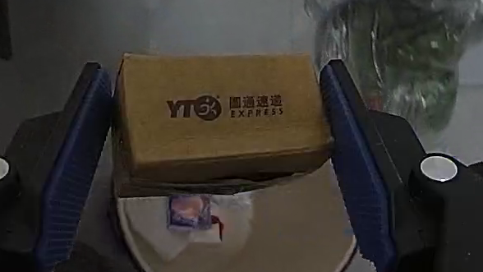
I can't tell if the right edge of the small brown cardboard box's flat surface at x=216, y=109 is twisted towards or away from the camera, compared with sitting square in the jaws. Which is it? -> away
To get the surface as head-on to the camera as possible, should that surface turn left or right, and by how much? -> turn it 13 deg left
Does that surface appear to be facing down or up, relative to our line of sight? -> up
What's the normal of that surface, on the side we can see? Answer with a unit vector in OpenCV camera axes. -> [0.26, -0.19, -0.95]
